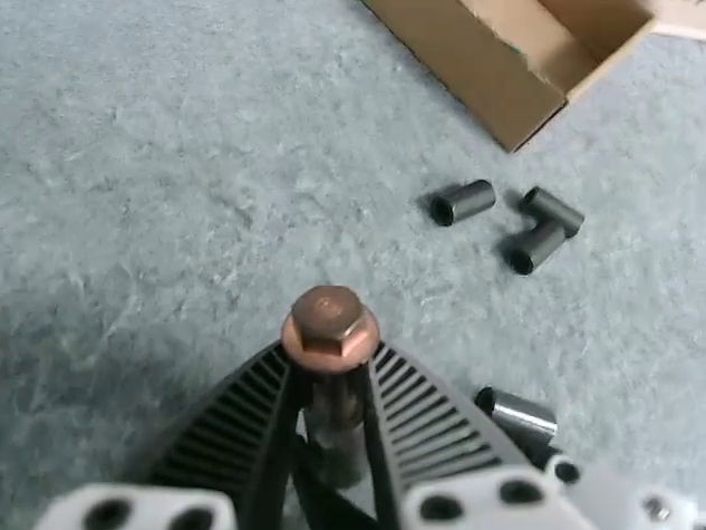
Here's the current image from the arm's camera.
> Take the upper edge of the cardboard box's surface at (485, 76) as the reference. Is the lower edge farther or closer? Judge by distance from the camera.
farther
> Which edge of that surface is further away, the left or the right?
the left edge
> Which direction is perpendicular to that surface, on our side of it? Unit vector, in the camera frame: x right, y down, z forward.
x=-0.66, y=0.58, z=-0.48
